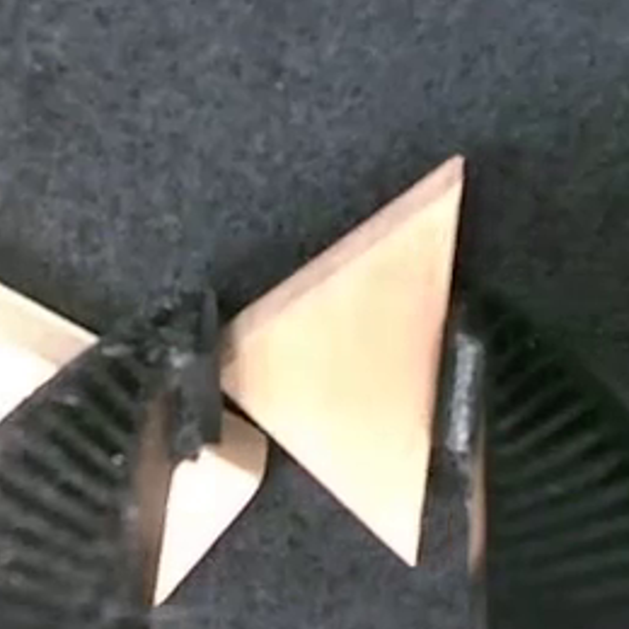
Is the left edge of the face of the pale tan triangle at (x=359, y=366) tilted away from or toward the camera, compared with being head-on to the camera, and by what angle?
2 degrees toward
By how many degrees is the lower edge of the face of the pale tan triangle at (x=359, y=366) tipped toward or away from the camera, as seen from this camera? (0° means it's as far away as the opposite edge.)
35 degrees away
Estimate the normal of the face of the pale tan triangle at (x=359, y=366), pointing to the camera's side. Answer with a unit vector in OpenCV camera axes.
x=-0.01, y=0.53, z=-0.85
